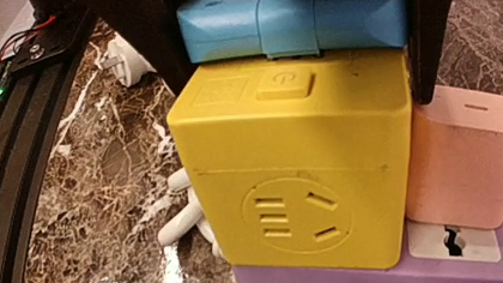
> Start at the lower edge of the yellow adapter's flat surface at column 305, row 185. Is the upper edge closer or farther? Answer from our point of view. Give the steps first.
Normal (right, down, forward): x=-0.17, y=0.59, z=-0.79
Result: closer
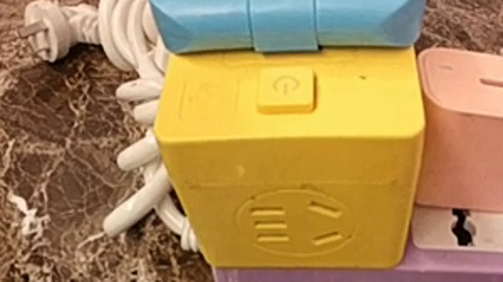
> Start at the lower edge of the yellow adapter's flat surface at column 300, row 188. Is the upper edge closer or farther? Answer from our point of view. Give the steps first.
Normal (right, down, forward): x=-0.06, y=0.74, z=-0.67
Result: closer
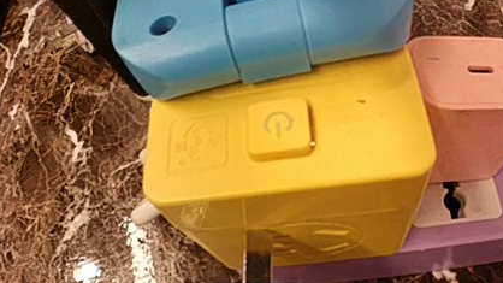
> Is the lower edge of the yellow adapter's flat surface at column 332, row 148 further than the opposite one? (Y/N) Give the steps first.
Normal (right, down, forward): x=-0.23, y=-0.43, z=-0.88
Result: N
